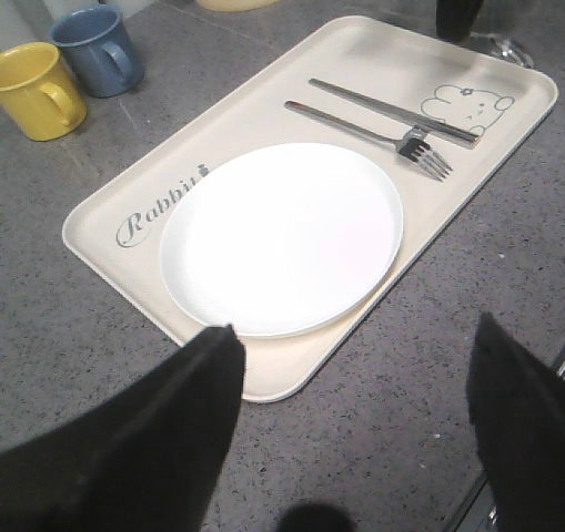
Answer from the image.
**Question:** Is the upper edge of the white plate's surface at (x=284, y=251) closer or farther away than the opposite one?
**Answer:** farther away

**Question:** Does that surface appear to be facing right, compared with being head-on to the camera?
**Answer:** no

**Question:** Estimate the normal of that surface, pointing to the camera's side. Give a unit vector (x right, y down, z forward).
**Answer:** (-0.25, -0.57, -0.78)

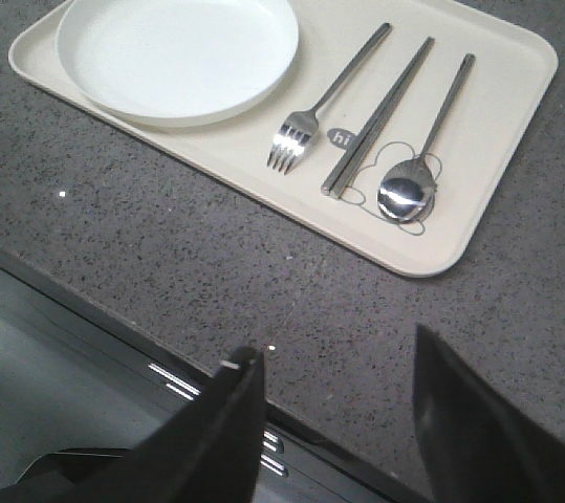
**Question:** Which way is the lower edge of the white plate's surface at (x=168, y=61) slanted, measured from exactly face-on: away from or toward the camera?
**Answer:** toward

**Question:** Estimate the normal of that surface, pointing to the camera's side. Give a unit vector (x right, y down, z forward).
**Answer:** (-0.04, -0.48, -0.87)

